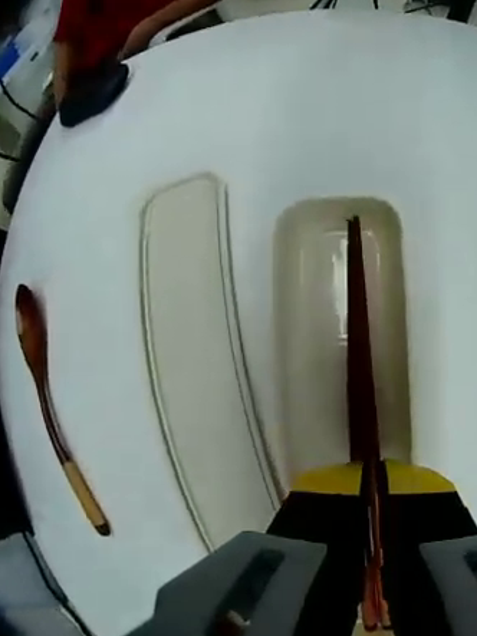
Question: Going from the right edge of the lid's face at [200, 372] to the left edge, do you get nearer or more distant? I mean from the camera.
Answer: More distant

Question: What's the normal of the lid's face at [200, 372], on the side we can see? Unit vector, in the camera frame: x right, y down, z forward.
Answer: x=-0.34, y=-0.12, z=-0.93

